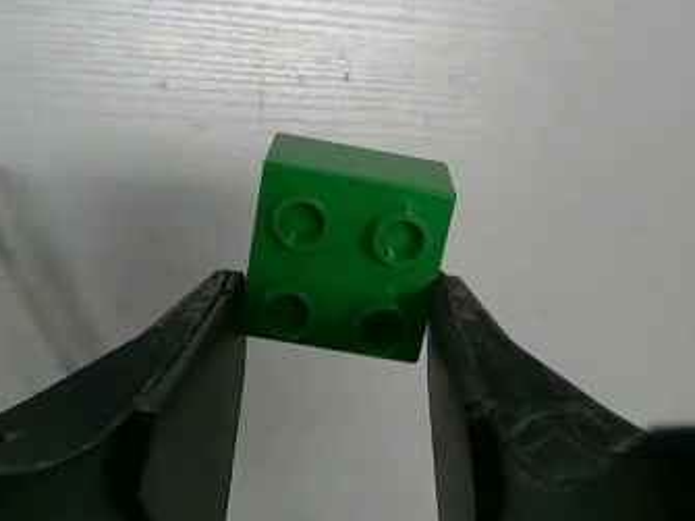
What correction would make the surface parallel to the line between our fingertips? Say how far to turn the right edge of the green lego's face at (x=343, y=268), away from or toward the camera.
turn it toward the camera by 3 degrees
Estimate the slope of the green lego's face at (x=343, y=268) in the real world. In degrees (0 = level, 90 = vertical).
12 degrees
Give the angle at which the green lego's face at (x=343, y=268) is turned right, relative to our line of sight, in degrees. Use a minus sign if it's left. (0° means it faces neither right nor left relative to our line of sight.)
1
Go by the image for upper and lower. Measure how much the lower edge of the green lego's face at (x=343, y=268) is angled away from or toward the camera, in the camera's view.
away from the camera by 20 degrees
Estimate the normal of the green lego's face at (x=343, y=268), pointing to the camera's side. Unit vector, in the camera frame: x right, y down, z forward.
x=0.02, y=0.34, z=-0.94
